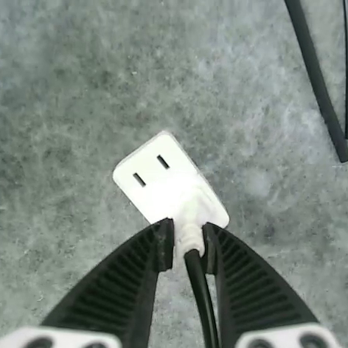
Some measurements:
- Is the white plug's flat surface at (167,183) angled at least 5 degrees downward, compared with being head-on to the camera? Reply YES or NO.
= YES
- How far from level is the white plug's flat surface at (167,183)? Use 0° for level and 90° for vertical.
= 1 degree.
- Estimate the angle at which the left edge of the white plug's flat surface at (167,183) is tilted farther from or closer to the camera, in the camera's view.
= 5 degrees farther from the camera.
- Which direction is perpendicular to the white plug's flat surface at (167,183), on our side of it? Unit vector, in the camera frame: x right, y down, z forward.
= x=-0.07, y=0.29, z=-0.95
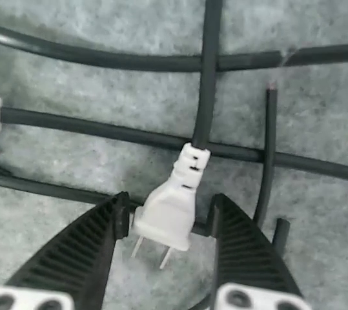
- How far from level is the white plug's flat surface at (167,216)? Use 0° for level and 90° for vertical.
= 10 degrees.
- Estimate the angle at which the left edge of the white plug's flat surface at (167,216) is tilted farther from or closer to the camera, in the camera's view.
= 6 degrees farther from the camera.
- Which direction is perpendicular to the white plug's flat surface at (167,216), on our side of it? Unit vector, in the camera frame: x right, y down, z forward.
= x=-0.06, y=0.25, z=-0.97
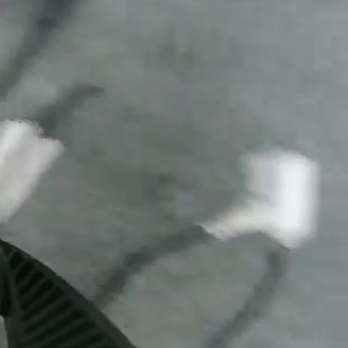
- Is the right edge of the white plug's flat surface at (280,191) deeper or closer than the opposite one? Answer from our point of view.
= Deeper.
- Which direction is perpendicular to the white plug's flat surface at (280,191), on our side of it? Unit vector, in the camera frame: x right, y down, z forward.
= x=0.54, y=0.14, z=-0.83
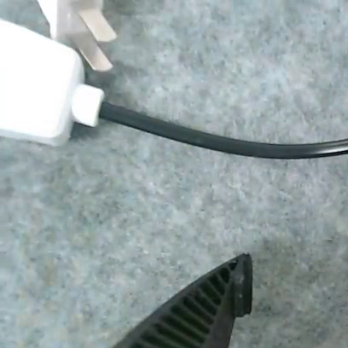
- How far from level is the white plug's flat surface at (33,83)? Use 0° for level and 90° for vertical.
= 7 degrees.
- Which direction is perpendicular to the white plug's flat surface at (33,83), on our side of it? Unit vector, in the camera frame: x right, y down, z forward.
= x=0.05, y=-0.11, z=-0.99
